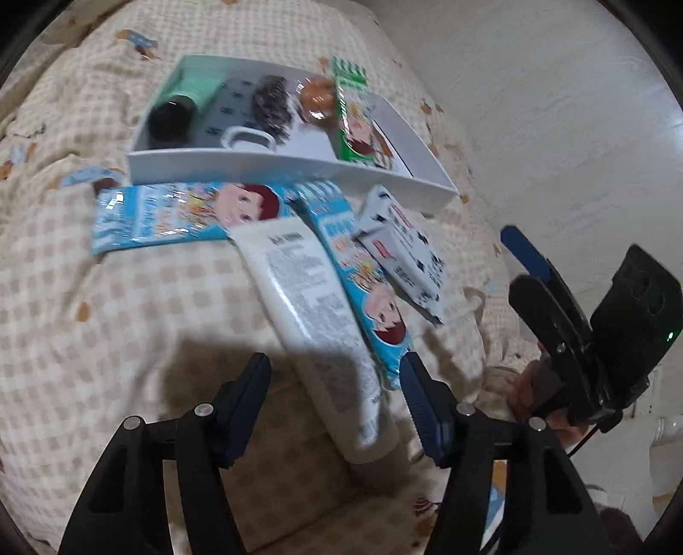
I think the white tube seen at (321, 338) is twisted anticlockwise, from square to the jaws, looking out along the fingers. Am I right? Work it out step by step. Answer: Ends: upper (266, 213); lower (381, 459)
Axis, lower to upper (right, down, forward): [-0.42, -0.89, 0.14]
Fingers: [-0.04, -0.21, 0.98]
Result: yes
